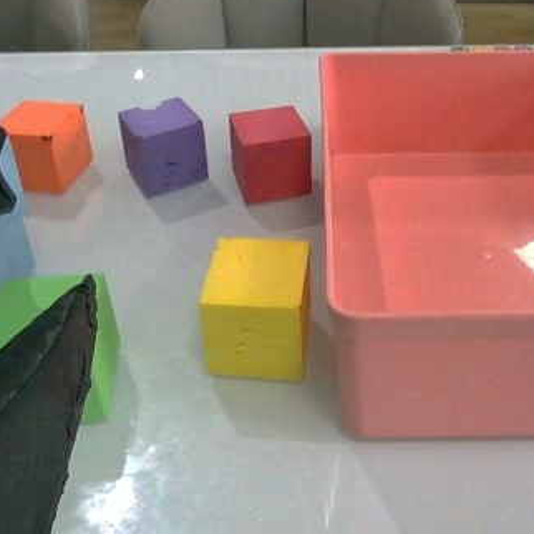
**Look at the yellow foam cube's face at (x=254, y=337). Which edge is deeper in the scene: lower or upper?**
the lower edge

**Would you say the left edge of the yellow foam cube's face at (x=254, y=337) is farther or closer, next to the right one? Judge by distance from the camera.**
farther

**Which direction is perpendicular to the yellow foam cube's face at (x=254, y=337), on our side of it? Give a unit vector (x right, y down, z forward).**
[-0.15, 0.66, -0.74]

